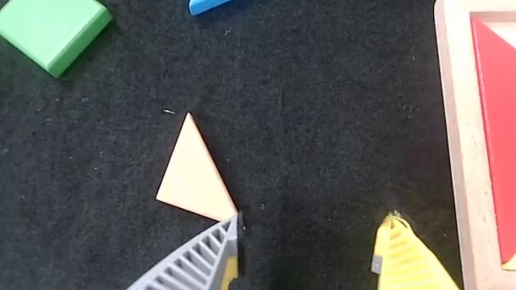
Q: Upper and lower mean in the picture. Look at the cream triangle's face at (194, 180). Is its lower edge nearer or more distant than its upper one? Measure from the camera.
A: Nearer
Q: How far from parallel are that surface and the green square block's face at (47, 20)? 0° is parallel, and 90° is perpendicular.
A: 1 degree
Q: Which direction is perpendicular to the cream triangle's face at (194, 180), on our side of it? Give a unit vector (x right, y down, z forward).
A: x=-0.03, y=-0.24, z=-0.97
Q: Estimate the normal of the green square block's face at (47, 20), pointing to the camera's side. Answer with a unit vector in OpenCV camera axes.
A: x=-0.03, y=-0.25, z=-0.97
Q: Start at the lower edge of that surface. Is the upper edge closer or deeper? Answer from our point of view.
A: Deeper
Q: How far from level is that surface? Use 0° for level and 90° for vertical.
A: 1 degree
